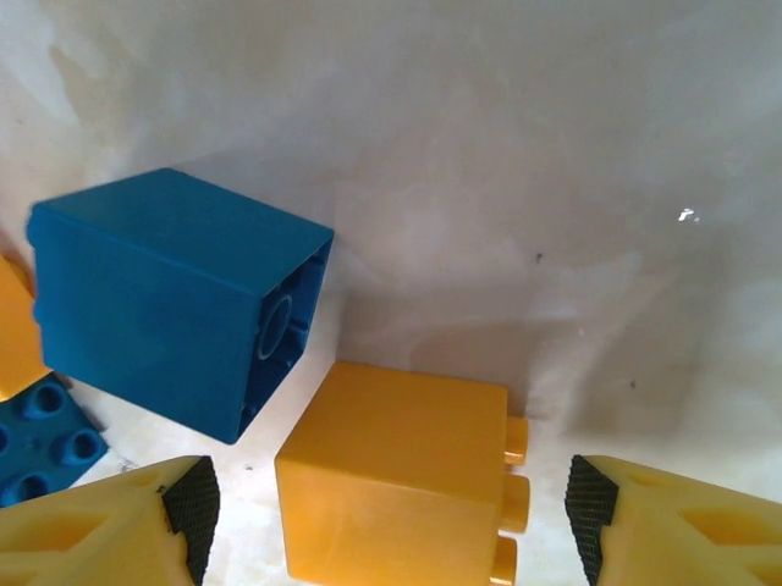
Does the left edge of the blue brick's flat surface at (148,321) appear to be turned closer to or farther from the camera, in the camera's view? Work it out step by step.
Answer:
Normal (right, down, forward): [-0.24, 0.40, -0.89]
Result: farther
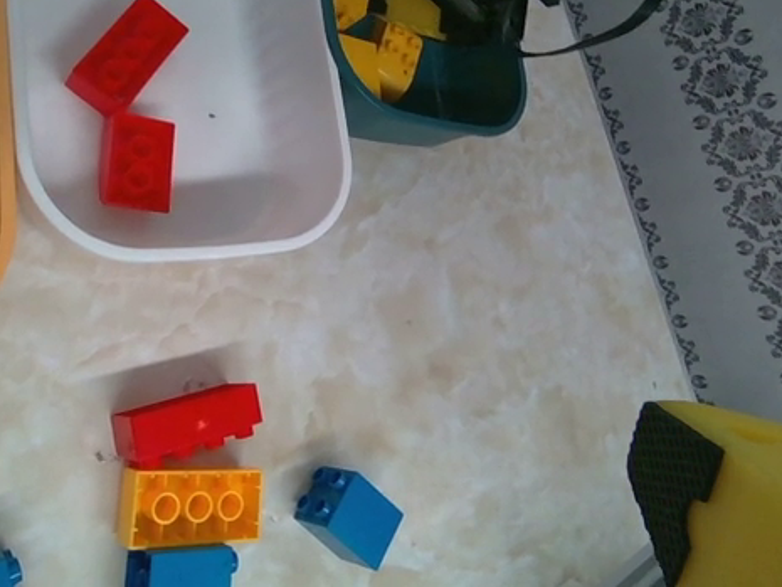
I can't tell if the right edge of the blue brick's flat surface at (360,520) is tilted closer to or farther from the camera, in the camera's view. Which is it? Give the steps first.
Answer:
Normal (right, down, forward): [0.62, -0.13, -0.77]
Result: farther
